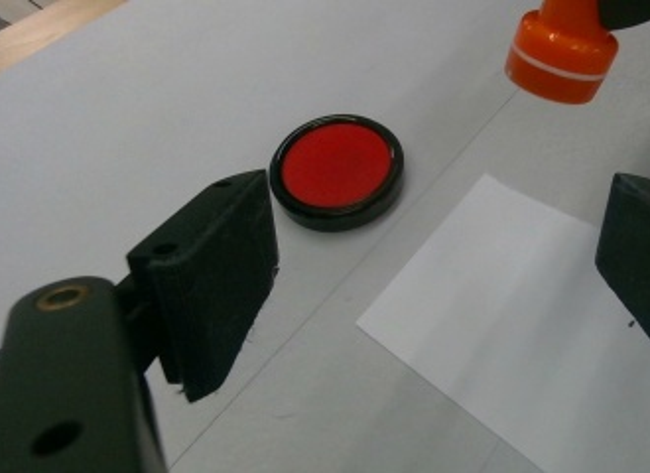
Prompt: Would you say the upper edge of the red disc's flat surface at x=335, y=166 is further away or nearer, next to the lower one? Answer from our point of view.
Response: Further away

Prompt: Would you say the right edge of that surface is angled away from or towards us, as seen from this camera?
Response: Towards

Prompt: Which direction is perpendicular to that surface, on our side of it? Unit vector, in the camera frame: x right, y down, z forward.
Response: x=-0.21, y=-0.51, z=-0.83

